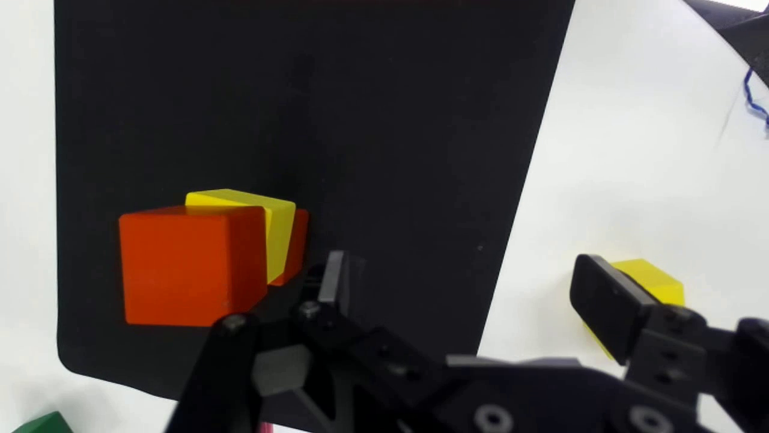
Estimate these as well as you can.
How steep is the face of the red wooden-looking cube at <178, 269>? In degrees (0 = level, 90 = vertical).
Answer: 2 deg.
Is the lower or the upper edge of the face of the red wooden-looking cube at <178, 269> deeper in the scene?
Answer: Lower.
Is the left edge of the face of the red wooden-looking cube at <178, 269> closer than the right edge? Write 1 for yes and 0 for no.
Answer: 0
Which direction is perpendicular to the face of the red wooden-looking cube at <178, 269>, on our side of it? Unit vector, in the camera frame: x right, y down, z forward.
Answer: x=-0.07, y=0.21, z=-0.98
